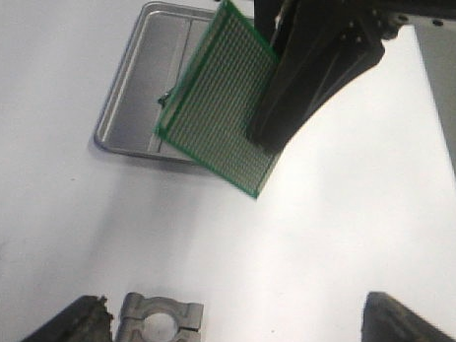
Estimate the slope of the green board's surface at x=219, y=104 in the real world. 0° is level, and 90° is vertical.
70 degrees
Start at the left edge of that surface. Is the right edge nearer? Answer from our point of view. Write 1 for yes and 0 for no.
0
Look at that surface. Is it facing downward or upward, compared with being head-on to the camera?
down
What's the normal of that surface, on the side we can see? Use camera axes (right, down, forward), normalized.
(0.67, 0.32, -0.67)
